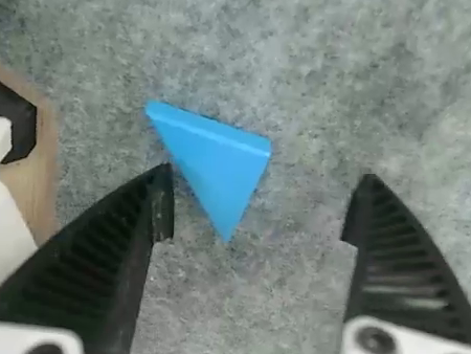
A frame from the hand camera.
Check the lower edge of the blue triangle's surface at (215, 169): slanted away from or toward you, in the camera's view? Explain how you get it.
Normal (right, down, forward): [-0.07, 0.64, -0.76]
Result: away
